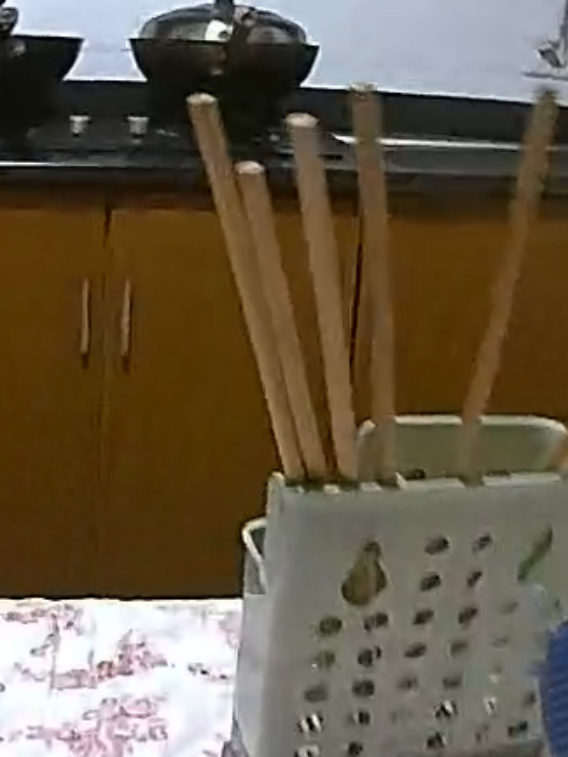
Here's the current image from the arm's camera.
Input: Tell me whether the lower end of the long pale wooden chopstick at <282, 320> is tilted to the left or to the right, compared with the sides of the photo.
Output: To the right
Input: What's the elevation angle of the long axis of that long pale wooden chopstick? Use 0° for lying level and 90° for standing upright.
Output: 69°
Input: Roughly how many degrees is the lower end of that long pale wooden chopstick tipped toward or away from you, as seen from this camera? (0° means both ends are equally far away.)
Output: Away from me by 26°
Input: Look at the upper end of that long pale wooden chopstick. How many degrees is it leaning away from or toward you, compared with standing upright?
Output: Toward me by 14°
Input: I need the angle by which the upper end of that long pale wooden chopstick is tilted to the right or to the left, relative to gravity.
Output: To the left by 16°
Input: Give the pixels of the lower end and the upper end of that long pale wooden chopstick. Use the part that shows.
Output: <317, 479> and <245, 161>
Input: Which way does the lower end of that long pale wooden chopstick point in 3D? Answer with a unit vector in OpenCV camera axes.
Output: x=0.20, y=0.86, z=0.48
